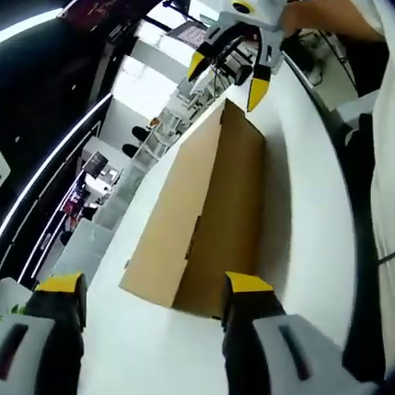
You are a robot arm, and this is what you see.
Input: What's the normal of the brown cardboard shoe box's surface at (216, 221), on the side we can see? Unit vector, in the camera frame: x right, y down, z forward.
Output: (0.63, -0.29, -0.72)
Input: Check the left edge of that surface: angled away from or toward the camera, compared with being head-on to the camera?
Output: toward
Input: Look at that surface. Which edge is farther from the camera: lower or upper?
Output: upper
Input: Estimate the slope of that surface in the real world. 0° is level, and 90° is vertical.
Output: 87°
